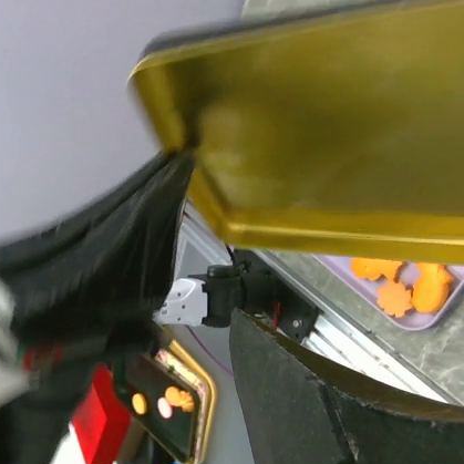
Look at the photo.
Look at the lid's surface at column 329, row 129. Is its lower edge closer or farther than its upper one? farther
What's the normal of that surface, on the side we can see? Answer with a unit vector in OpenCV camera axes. x=-0.19, y=0.89, z=-0.42
